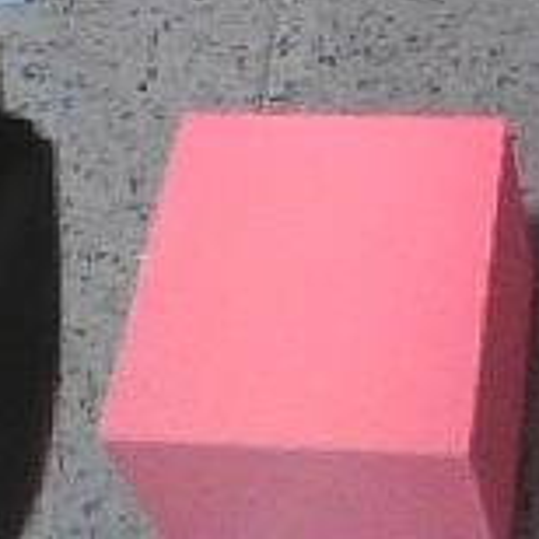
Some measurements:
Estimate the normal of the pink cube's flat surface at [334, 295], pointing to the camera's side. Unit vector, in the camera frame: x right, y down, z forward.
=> [-0.20, -0.46, -0.87]
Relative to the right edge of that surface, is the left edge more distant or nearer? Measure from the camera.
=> More distant
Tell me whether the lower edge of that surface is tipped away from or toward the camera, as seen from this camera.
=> Toward the camera
